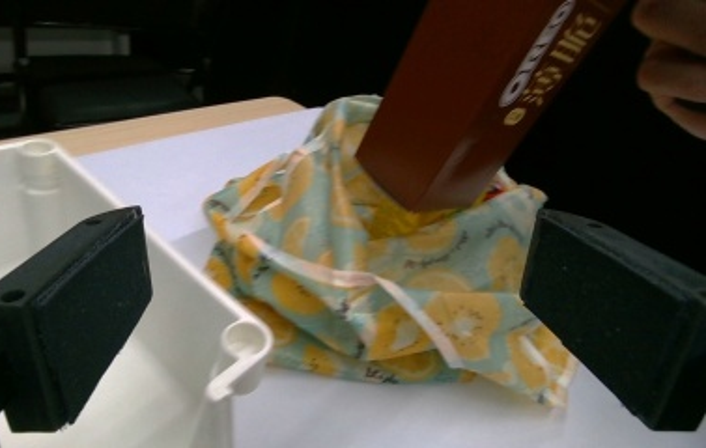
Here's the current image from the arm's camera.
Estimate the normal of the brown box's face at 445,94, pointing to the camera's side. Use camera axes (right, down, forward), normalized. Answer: x=-0.70, y=0.19, z=-0.69
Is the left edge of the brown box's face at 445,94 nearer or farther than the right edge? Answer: Farther.
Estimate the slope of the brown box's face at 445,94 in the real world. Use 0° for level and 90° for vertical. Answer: 88°.
